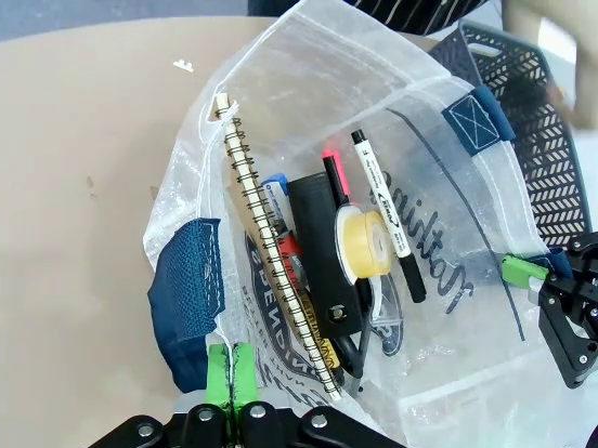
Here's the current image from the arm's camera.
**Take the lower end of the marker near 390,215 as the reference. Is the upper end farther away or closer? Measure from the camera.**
closer

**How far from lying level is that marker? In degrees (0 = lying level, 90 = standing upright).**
9 degrees

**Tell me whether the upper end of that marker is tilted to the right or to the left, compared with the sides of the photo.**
to the left

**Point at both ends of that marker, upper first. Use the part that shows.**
355,131 and 421,302

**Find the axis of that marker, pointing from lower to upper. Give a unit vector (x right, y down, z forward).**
[-0.41, -0.88, -0.23]

